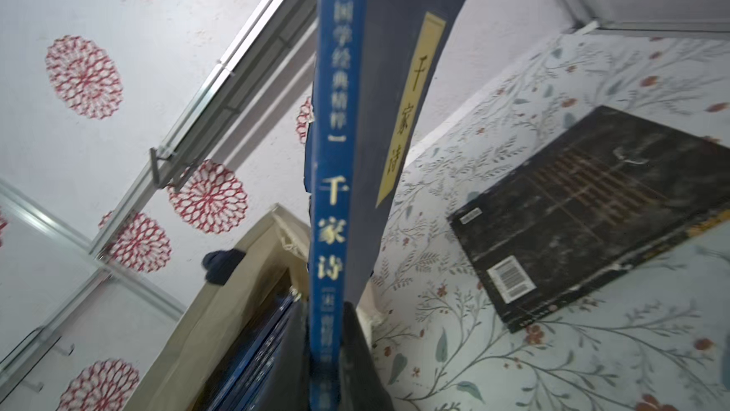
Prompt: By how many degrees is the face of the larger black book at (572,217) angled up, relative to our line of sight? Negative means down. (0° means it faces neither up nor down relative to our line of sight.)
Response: 37

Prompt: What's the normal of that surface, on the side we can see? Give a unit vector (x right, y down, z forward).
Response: [-0.65, -0.59, -0.47]

